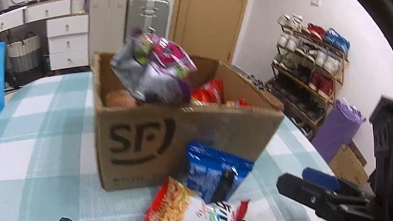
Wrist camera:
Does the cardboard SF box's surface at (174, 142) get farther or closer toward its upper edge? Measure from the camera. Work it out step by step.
Normal (right, down, forward): (0.39, 0.56, -0.73)
Result: Closer.
